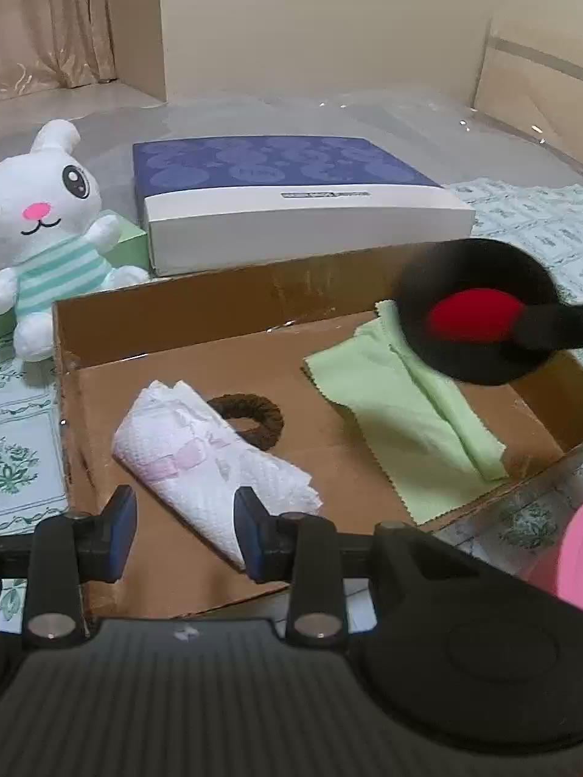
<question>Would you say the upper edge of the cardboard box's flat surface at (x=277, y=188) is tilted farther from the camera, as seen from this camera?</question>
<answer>Yes</answer>
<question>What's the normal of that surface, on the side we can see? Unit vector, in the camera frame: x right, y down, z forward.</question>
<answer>x=0.13, y=-0.68, z=-0.72</answer>
